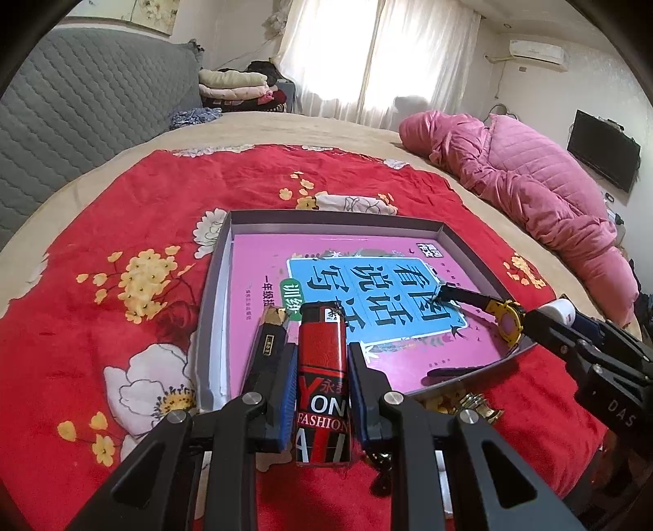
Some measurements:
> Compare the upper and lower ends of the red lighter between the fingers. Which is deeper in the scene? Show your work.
Ends: upper (321, 302); lower (324, 465)
Axis, lower to upper (right, down, forward): [-0.02, -0.77, 0.64]
Result: Upper
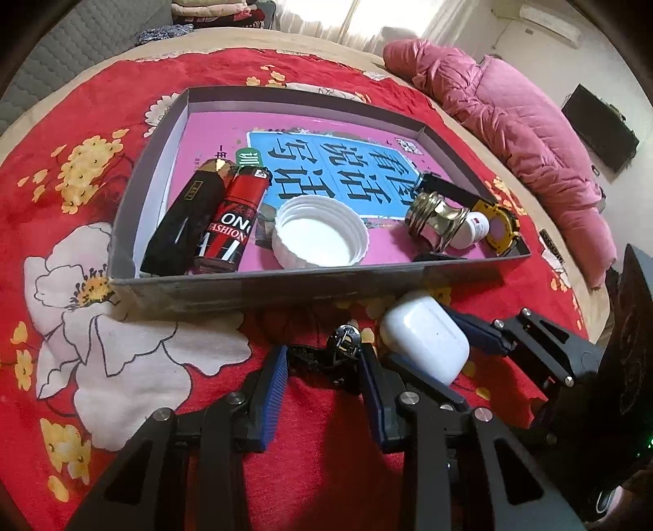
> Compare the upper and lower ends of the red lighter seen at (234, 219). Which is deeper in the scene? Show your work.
Ends: upper (258, 165); lower (213, 276)
Axis, lower to upper (right, down, forward): [0.06, -0.81, 0.58]
Result: Upper
